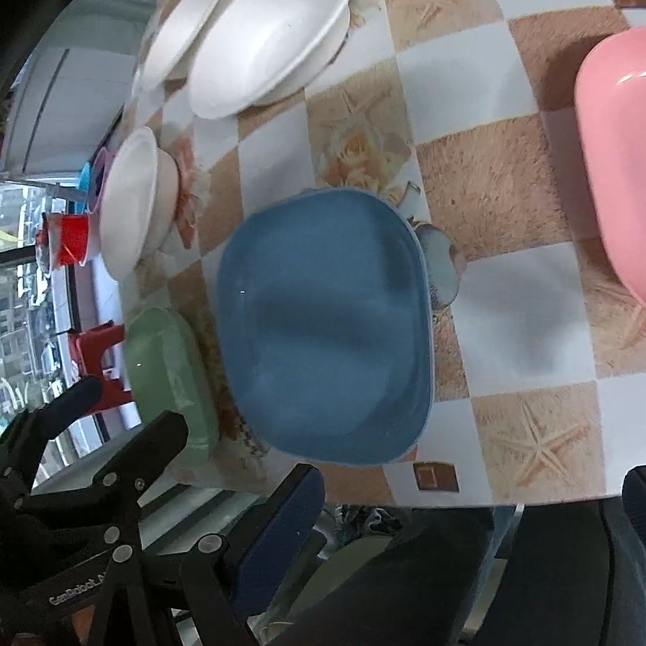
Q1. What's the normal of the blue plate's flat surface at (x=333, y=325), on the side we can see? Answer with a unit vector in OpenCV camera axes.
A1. (-0.59, 0.13, -0.79)

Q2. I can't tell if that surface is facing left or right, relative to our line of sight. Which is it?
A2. left

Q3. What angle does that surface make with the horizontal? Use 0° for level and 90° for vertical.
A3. 1°

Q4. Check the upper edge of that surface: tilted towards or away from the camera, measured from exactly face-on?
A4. towards the camera

